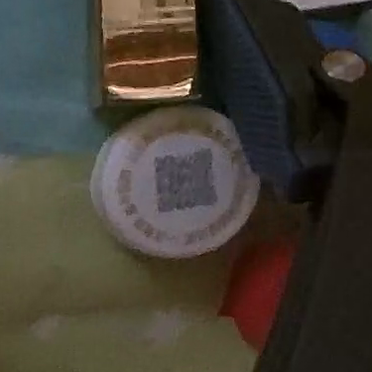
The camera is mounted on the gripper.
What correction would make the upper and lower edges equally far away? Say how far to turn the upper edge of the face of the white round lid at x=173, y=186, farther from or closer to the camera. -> Turn it farther from the camera by 3°
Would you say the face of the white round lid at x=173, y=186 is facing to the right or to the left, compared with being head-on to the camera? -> Right
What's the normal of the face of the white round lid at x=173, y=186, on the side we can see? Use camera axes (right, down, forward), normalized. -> x=0.26, y=0.05, z=-0.97
